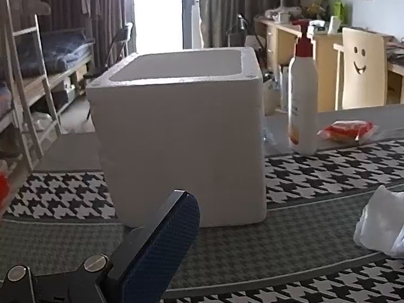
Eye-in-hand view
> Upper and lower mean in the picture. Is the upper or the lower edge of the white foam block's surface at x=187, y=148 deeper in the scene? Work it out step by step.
Normal (right, down, forward): [-0.07, 0.46, -0.88]
Result: lower
